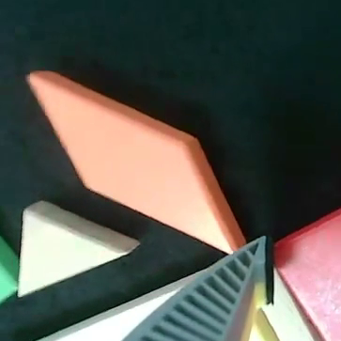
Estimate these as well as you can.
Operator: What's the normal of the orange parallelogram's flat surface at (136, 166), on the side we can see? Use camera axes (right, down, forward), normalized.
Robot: (-0.43, 0.33, -0.84)
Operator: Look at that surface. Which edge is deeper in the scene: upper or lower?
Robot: the lower edge
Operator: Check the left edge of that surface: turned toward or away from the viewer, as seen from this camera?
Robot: away from the viewer
